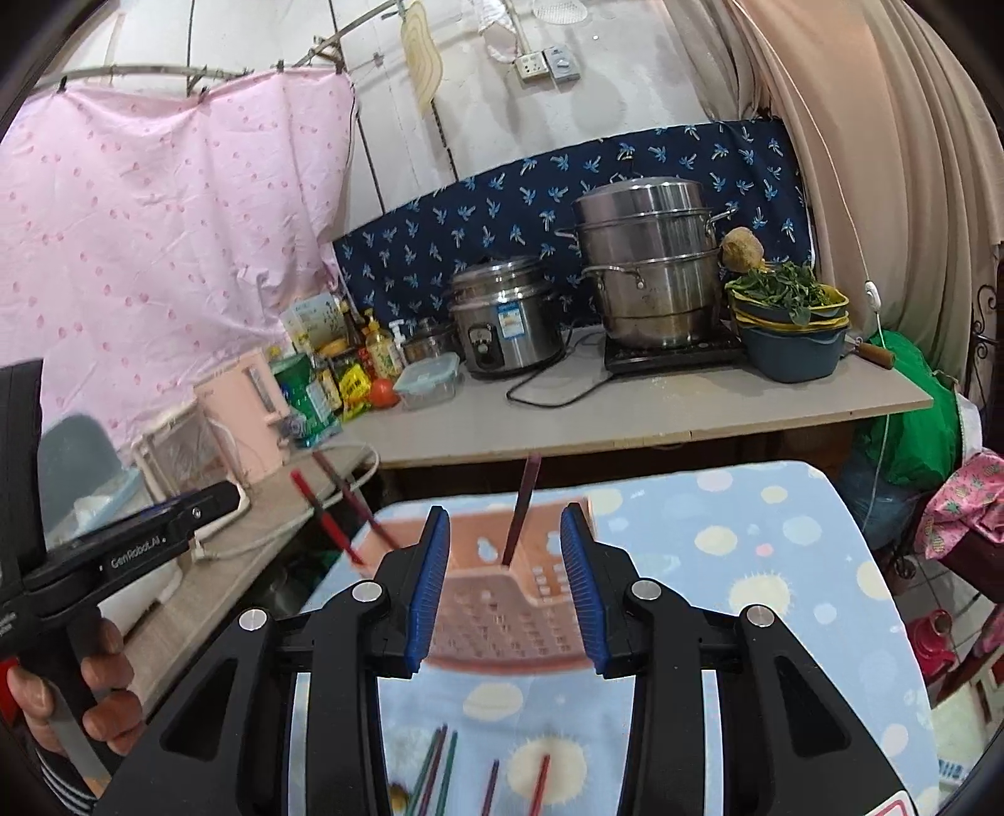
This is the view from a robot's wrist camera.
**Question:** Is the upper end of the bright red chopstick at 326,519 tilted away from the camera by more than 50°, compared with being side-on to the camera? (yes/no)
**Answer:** No

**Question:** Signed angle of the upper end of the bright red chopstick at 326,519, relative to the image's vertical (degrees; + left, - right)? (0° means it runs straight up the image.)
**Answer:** 36

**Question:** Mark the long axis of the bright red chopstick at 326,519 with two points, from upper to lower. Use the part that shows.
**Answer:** 292,470 and 362,567

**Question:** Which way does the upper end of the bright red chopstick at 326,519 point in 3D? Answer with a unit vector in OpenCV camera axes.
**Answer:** x=-0.34, y=-0.86, z=-0.39

